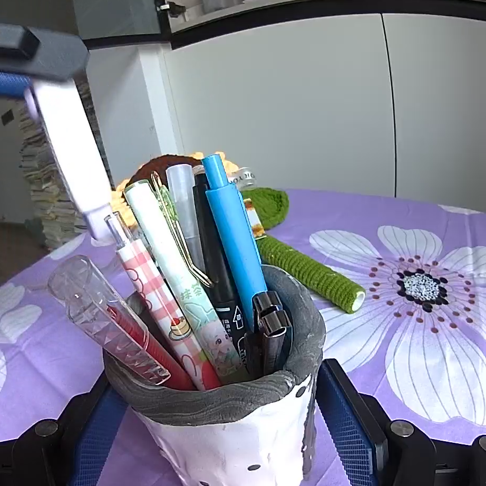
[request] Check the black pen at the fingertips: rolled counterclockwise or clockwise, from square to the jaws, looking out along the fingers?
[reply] counterclockwise
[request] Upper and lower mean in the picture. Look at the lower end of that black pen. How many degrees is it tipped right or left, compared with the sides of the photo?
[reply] 16 degrees right
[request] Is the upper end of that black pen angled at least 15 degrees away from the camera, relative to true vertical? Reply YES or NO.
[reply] YES
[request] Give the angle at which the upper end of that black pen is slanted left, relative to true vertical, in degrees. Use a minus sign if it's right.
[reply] 5
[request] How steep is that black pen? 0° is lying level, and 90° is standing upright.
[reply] 58 degrees
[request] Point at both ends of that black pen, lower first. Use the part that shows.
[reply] (249, 378) and (192, 174)
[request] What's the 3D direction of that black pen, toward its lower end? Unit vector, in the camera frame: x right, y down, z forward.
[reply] (0.27, 0.96, -0.08)
